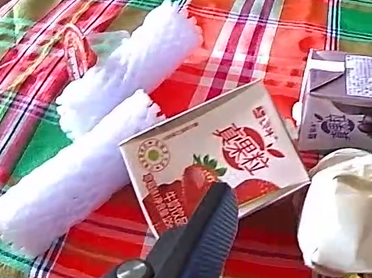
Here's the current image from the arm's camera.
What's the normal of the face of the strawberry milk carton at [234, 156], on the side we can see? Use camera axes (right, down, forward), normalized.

x=-0.29, y=-0.14, z=-0.95

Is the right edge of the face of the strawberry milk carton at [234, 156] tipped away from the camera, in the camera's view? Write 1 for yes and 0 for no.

0

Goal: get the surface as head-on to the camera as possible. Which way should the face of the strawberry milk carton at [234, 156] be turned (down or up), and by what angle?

Turn it down by 6°.

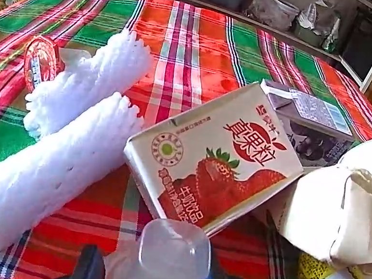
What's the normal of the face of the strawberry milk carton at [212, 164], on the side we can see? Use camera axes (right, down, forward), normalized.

x=0.25, y=-0.22, z=-0.94

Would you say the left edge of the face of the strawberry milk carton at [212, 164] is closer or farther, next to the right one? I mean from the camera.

Closer.

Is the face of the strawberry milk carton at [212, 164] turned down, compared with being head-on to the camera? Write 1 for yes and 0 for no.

0

